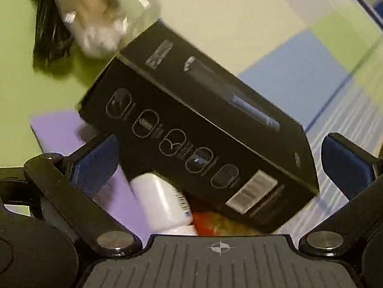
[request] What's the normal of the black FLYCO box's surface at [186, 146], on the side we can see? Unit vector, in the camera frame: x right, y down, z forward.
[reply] [-0.06, 0.47, -0.88]
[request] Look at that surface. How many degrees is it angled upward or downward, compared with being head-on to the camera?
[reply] downward by 28°
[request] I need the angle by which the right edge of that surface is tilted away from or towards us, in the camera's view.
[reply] towards us by 5°
